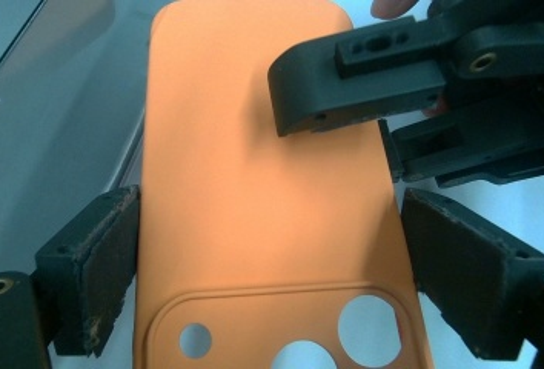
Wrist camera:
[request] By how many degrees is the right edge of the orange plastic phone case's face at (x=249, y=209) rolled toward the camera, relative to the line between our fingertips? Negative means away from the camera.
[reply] -1
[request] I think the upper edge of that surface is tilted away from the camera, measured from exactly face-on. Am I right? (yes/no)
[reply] Yes
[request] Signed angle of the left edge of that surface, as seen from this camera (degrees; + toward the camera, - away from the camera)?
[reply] 3
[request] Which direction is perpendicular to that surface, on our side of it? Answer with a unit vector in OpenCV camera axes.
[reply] [0.11, -0.37, -0.92]
